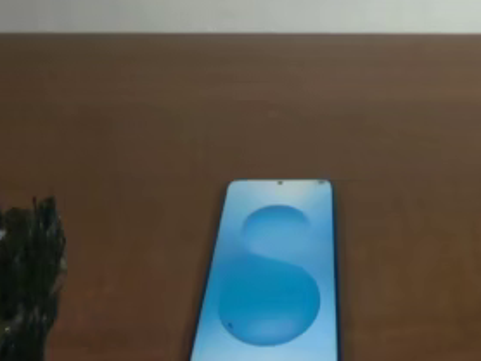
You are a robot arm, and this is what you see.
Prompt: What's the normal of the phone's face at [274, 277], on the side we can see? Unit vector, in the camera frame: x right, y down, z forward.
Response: [-0.06, -0.78, -0.62]

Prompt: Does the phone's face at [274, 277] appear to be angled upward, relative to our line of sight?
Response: Yep.

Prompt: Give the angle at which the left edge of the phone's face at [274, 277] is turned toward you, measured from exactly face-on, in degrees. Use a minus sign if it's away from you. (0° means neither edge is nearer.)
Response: -3

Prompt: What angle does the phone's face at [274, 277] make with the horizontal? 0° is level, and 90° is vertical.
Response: 1 degree.

